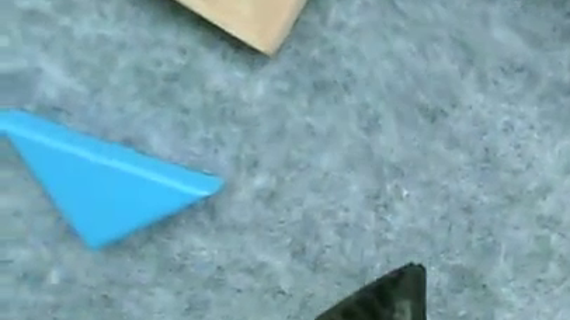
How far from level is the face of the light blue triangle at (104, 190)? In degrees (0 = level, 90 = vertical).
3 degrees
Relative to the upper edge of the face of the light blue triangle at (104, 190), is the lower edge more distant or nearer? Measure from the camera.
more distant
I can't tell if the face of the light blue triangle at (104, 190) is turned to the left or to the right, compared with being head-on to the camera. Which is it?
left
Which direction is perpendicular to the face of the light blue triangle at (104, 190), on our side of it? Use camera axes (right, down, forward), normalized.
[-0.23, 0.33, -0.92]
